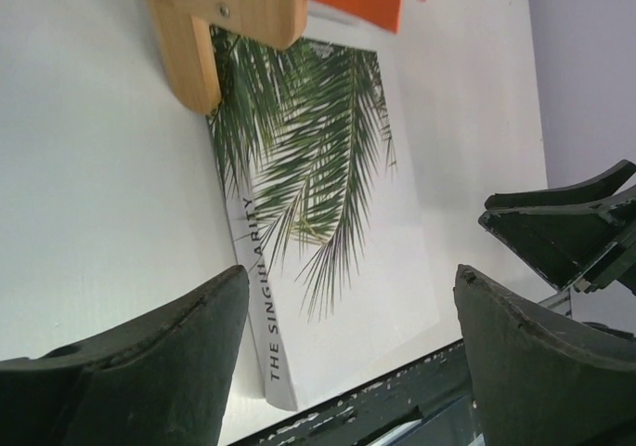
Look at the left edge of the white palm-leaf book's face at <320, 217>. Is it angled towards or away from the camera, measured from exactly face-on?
Towards.
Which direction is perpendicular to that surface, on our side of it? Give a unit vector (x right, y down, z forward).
(0.65, -0.08, -0.76)
